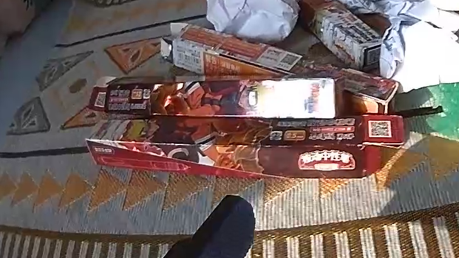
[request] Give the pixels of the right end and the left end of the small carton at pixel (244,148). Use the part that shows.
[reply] (404,148) and (87,141)
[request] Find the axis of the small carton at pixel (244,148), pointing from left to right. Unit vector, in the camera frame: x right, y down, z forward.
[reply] (0.93, 0.00, -0.36)
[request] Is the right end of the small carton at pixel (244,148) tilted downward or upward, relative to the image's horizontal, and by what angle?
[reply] down by 1 degree
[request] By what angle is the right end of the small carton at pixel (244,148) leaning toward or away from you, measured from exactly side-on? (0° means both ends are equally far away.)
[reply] toward by 23 degrees
